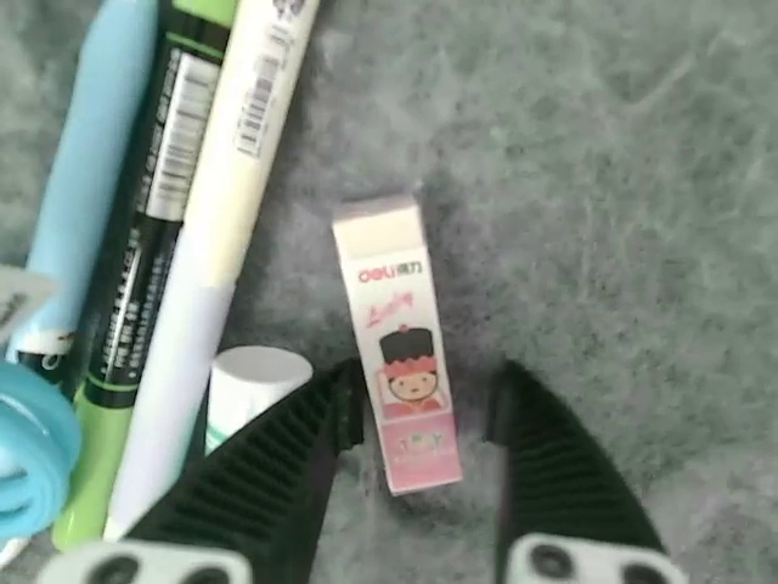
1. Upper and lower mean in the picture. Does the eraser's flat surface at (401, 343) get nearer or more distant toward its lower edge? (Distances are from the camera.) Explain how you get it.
Normal (right, down, forward): x=0.04, y=0.31, z=-0.95
Result: more distant
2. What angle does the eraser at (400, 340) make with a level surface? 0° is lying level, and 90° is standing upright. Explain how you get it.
Ends: lower (429, 489); upper (372, 198)
Axis, upper to lower (right, down, forward): x=0.18, y=0.93, z=0.32
Up: x=0.03, y=0.29, z=-0.96
Result: 2 degrees
